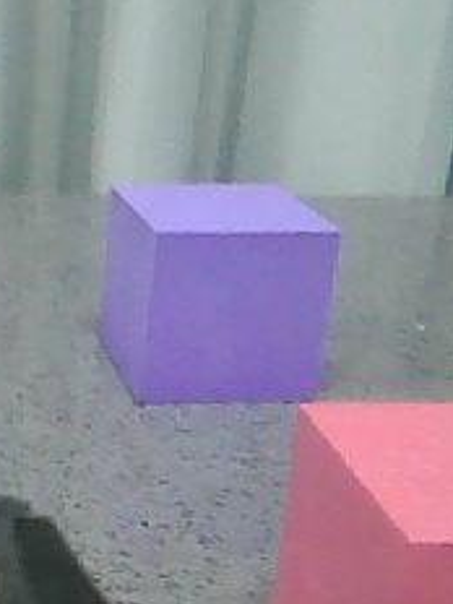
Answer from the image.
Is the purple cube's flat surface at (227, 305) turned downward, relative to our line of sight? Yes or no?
yes
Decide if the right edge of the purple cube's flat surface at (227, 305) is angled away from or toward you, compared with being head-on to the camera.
away
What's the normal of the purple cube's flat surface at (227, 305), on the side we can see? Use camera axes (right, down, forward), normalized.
(0.31, 0.36, -0.88)
